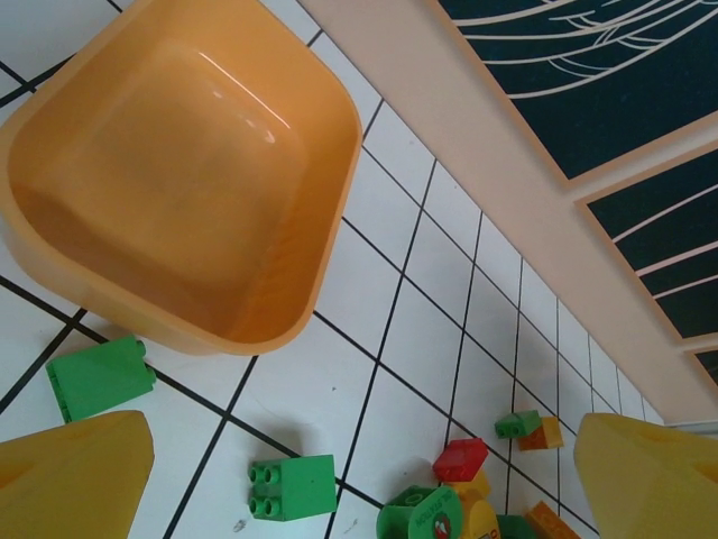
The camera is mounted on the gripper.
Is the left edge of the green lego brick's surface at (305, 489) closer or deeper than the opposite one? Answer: closer
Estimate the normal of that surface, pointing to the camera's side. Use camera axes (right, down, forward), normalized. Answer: (0.67, -0.33, -0.67)
